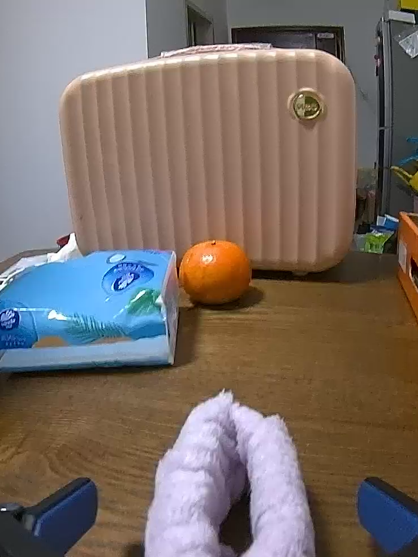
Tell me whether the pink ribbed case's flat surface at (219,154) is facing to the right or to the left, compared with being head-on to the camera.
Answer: To the left.
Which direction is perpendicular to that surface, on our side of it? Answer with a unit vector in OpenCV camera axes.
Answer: x=-0.23, y=0.34, z=-0.91
